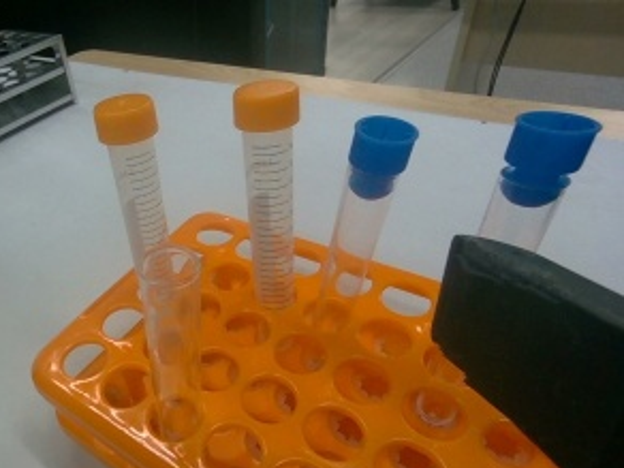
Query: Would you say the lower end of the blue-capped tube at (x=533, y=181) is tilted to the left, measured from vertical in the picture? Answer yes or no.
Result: Yes.
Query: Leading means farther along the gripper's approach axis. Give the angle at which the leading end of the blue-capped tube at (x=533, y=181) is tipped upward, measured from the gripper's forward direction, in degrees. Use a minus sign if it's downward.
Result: -67
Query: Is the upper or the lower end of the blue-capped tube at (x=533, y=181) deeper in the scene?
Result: The lower end.
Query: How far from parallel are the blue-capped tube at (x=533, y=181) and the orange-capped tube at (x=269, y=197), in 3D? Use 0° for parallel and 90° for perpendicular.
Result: 6°.
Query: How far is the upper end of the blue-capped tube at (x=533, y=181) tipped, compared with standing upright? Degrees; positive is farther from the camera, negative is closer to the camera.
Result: -1
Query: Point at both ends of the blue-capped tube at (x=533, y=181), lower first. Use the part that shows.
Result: (x=506, y=243) and (x=563, y=112)
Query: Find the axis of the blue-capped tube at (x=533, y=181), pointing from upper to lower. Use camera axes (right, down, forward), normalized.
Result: x=-0.05, y=0.78, z=0.62
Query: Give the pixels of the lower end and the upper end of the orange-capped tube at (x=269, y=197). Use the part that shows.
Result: (x=273, y=308) and (x=266, y=81)
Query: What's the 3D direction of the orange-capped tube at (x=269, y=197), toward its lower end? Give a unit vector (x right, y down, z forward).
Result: x=-0.02, y=0.84, z=0.54
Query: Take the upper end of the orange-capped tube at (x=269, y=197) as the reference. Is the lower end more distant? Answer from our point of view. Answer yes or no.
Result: Yes.
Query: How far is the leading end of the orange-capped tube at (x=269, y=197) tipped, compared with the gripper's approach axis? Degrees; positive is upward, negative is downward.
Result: -73
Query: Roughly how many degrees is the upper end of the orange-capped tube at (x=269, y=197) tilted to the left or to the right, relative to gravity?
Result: To the left by 2°.
